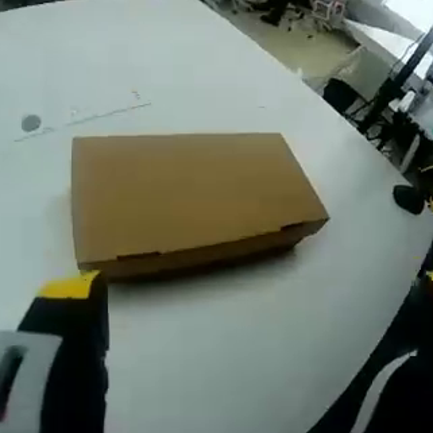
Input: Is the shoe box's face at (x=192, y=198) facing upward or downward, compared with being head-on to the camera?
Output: up
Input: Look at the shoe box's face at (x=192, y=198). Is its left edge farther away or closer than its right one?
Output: closer
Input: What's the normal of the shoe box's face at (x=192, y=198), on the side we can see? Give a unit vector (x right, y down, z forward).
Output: x=0.26, y=-0.48, z=-0.84
